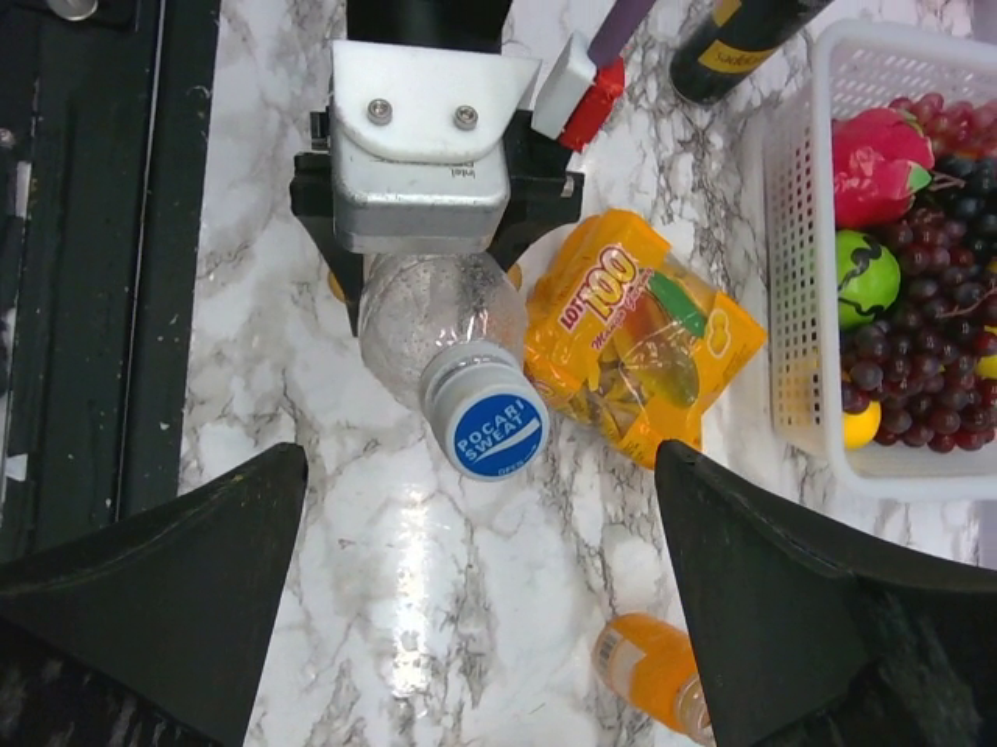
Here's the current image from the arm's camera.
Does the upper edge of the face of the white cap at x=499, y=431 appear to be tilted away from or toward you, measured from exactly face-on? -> Toward me.
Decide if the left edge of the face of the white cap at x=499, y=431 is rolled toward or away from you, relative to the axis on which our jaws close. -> Toward me.
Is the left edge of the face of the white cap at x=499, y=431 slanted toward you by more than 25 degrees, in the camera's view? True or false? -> False.
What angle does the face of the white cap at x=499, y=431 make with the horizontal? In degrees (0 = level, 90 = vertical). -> 27 degrees.
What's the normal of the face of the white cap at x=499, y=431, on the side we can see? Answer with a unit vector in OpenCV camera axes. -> [0.24, 0.39, -0.89]
